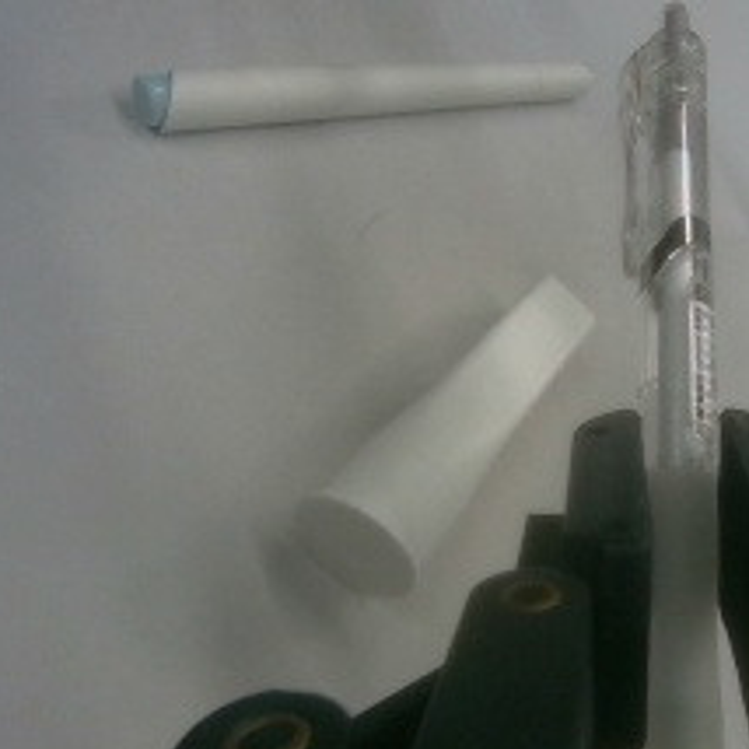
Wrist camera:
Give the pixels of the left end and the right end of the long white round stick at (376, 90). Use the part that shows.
(133, 103) and (590, 80)
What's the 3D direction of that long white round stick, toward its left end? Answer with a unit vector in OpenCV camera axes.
(-0.80, 0.31, -0.51)
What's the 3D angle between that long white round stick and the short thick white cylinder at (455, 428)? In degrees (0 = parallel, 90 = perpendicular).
20 deg.
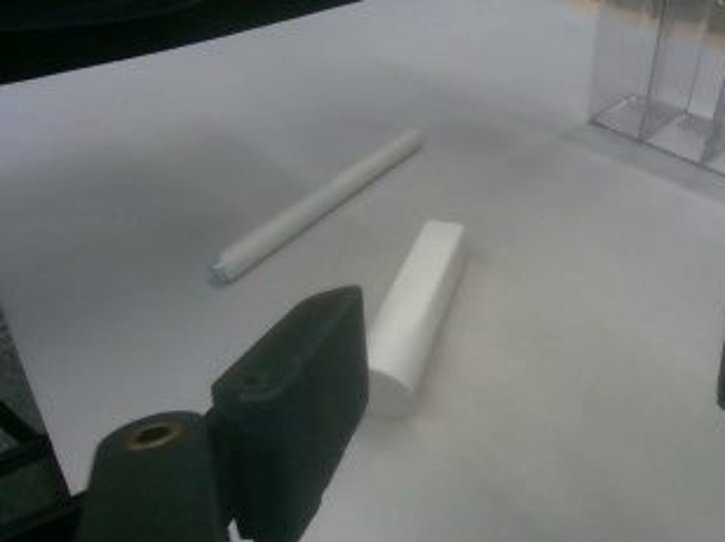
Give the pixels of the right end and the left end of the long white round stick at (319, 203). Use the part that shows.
(420, 134) and (209, 277)
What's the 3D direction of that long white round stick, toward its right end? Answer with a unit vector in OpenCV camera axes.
(0.67, -0.58, 0.47)
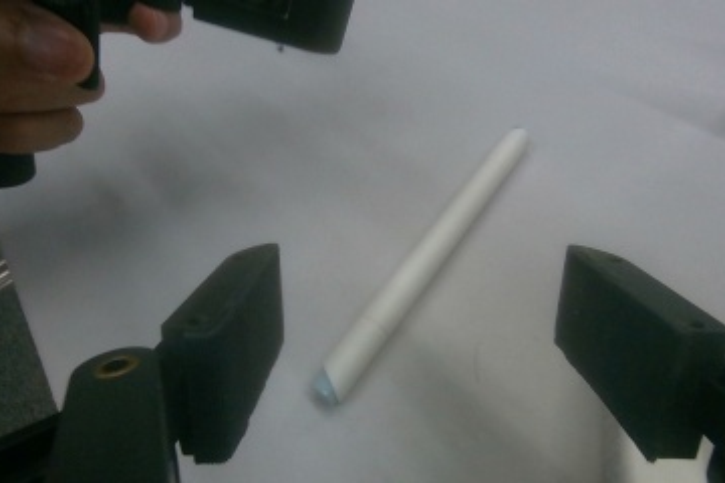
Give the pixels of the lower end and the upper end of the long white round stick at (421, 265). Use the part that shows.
(320, 399) and (524, 130)
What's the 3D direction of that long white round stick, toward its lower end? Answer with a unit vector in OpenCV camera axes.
(-0.60, 0.69, -0.42)
